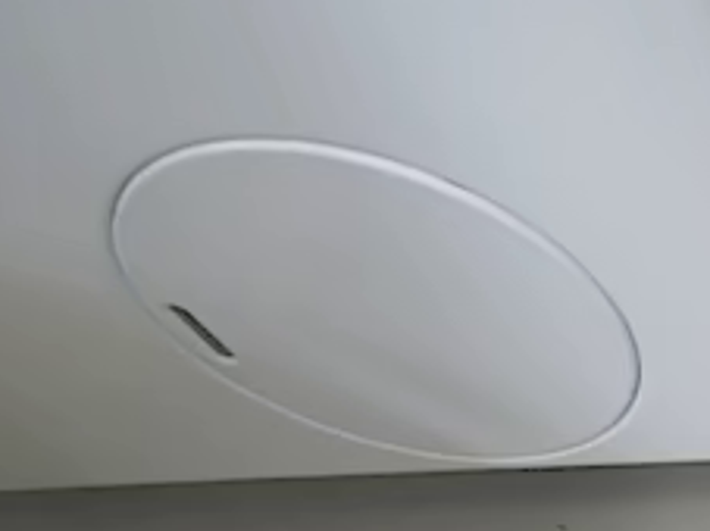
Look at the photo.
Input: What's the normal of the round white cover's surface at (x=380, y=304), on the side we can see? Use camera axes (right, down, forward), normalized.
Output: [-0.30, 0.75, -0.59]
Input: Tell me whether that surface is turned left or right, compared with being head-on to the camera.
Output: left
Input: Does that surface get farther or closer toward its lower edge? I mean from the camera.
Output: farther
